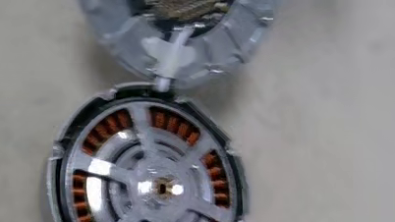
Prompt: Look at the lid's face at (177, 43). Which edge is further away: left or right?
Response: Right

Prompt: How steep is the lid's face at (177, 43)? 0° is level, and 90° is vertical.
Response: 18°

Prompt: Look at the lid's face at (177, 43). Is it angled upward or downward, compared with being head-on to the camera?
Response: Up

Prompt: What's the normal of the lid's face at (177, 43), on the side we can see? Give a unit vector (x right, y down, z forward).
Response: x=0.48, y=-0.10, z=-0.87

